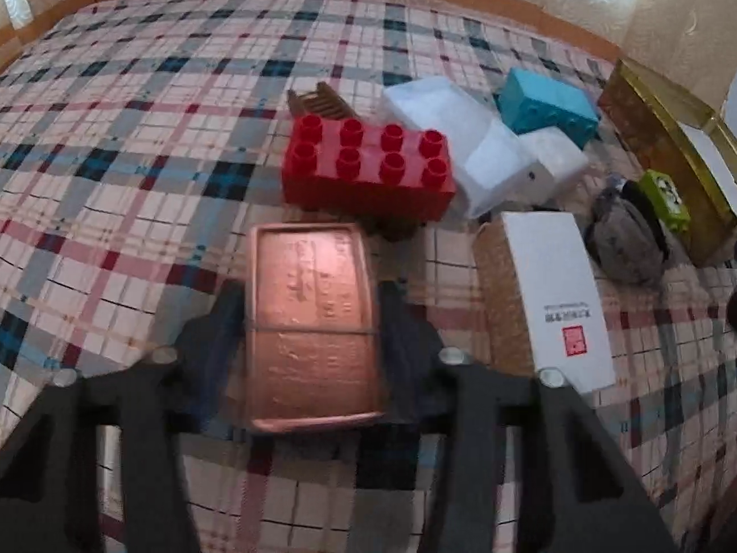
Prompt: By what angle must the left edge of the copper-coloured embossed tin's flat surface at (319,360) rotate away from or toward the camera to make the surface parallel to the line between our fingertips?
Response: turn it 1° away from the camera

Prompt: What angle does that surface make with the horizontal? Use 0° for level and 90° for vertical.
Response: 3°

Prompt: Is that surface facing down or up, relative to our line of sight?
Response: up

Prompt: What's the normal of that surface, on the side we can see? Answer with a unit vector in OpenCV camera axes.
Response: [0.18, -0.41, -0.90]

